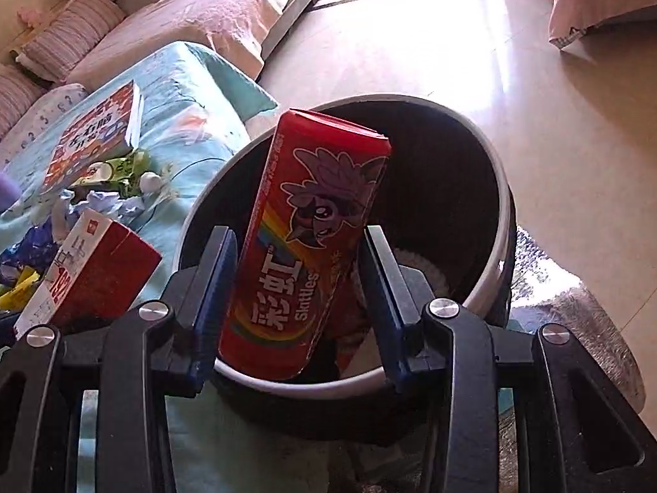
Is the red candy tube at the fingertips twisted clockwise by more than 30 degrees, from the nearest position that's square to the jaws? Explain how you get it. Ends: upper (334, 117); lower (260, 379)
Axis, lower to upper (right, down, forward): [0.26, -0.87, -0.42]
Fingers: [-0.08, -0.51, 0.85]
Result: no
